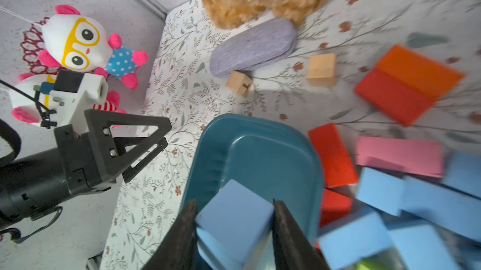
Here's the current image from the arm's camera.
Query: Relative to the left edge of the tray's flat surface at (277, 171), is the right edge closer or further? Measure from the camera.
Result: closer
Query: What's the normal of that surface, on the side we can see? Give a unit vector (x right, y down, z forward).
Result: x=-0.54, y=-0.15, z=-0.83
